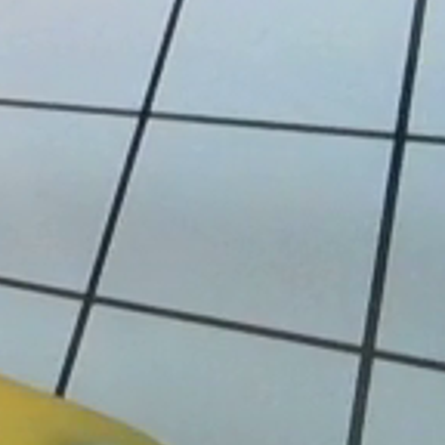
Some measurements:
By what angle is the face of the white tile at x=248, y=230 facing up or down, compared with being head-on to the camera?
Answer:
Up by 36°.
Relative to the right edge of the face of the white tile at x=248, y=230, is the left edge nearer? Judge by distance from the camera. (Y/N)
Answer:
N
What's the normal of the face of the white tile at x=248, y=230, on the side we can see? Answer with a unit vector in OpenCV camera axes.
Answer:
(-0.18, -0.58, -0.79)
